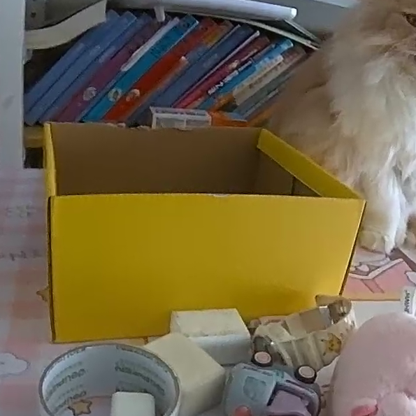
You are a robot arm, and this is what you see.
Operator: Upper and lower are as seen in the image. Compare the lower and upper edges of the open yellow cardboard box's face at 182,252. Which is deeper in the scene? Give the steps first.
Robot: Normal (right, down, forward): [0.28, 0.39, -0.88]
Result: lower
